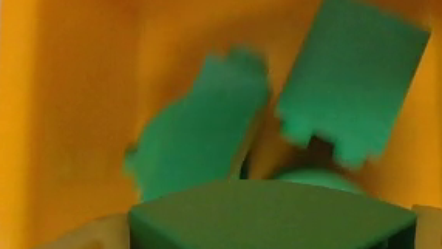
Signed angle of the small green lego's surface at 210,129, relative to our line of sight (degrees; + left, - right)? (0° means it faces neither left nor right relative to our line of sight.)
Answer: 27
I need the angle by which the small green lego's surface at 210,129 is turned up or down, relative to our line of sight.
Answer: up by 2 deg
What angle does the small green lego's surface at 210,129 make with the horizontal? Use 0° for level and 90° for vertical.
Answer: 18 deg
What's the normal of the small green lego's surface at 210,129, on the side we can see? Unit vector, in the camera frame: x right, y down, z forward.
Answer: [-0.44, -0.04, -0.90]
